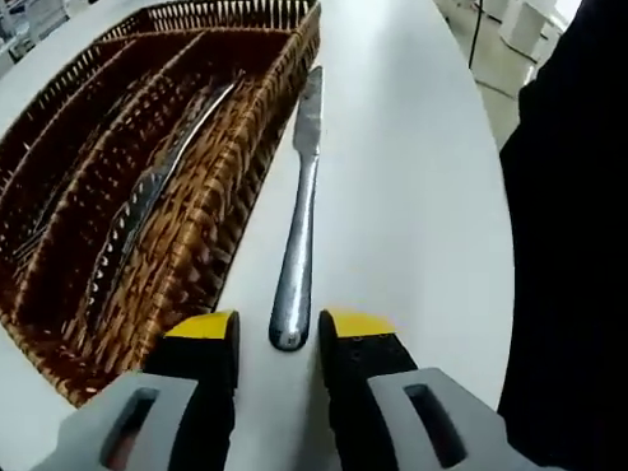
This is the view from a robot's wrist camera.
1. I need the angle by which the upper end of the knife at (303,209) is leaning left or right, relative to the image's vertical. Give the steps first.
Ends: upper (312,66); lower (288,351)
Result: right by 5 deg
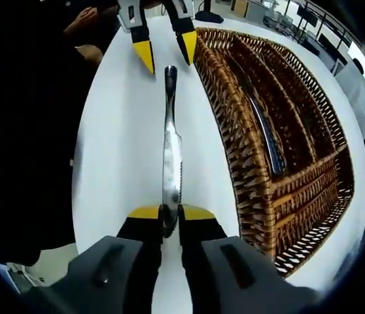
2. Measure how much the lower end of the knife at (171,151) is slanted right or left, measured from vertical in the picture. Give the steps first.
Ends: lower (173,237); upper (168,65)
Result: right by 2 deg
